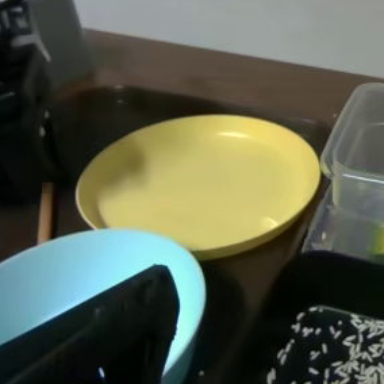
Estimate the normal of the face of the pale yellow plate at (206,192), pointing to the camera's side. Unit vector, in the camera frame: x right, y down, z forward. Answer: [-0.13, -0.78, -0.61]
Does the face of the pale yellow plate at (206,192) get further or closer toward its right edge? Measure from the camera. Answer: closer
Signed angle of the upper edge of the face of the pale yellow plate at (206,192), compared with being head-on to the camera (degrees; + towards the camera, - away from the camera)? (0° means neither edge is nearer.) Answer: -51
